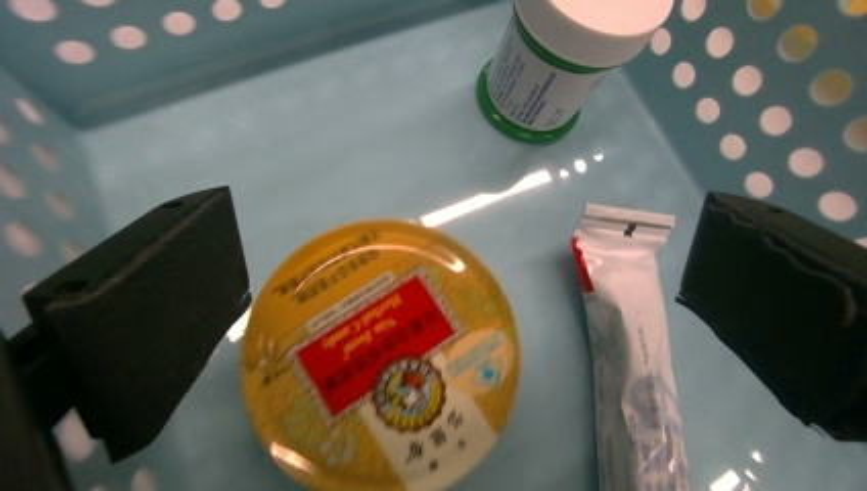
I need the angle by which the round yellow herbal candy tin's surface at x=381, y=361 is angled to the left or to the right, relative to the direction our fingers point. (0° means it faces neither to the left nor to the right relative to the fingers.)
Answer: Right by 8°
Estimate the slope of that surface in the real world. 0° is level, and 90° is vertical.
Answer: 2°
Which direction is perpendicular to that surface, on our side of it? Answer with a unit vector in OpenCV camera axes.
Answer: [0.12, -0.24, -0.96]
